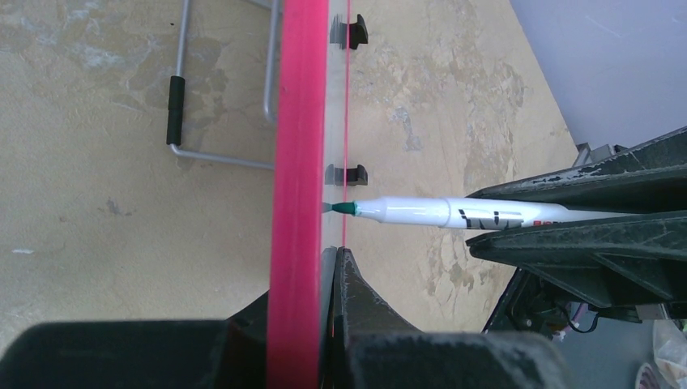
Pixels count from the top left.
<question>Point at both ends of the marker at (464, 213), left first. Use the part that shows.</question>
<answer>(331, 208) and (633, 219)</answer>
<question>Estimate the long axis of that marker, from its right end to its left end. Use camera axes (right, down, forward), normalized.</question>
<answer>x=-0.99, y=-0.03, z=0.15</answer>
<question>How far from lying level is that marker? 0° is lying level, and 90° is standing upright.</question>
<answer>41°.</answer>
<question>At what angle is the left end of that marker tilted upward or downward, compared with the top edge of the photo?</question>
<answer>2° up.</answer>
